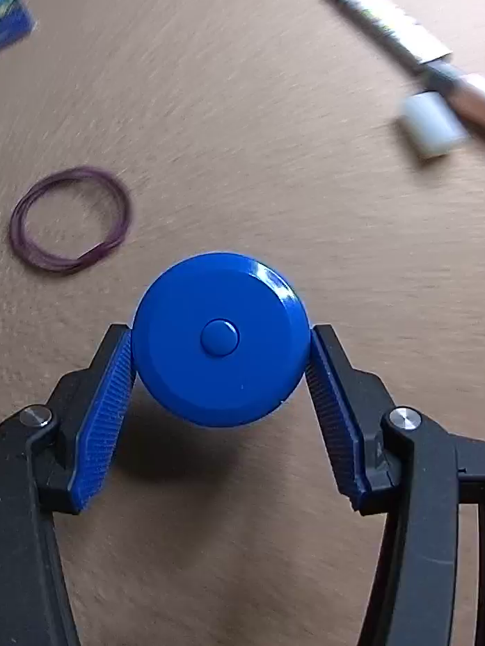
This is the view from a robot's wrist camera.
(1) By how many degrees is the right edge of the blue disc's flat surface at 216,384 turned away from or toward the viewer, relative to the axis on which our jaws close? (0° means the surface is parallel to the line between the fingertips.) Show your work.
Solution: Normal (right, down, forward): [0.00, -0.10, -1.00]
Line between the fingertips: [1.00, 0.00, 0.06]
Result: 3 degrees toward the viewer.
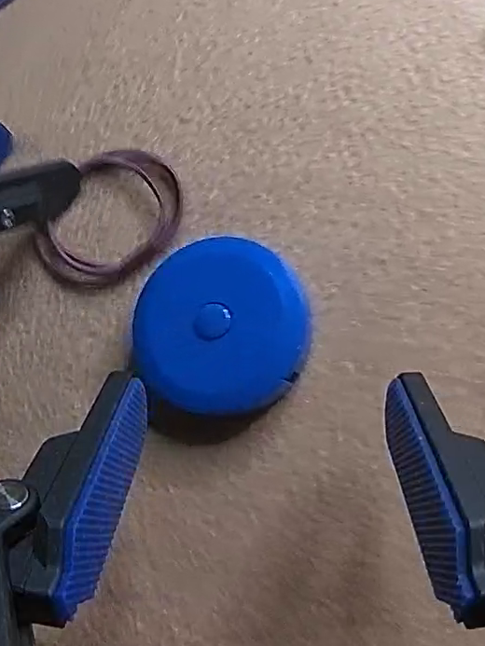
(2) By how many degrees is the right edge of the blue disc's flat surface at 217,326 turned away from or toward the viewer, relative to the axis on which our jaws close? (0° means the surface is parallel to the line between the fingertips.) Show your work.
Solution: Normal (right, down, forward): [-0.25, -0.19, -0.95]
Line between the fingertips: [1.00, 0.01, -0.03]
Result: 13 degrees toward the viewer.
